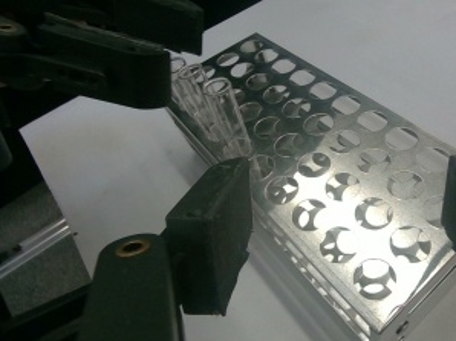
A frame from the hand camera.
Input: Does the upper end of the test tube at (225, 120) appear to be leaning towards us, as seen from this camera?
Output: No.
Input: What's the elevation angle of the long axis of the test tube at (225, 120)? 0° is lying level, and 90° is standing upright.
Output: 5 deg.
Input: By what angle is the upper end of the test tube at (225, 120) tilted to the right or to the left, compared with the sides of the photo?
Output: 19 deg to the left.
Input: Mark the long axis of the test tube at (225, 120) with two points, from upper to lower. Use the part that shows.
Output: (211, 79) and (238, 158)
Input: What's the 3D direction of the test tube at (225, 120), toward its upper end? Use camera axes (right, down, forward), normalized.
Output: x=-0.22, y=-0.74, z=0.64
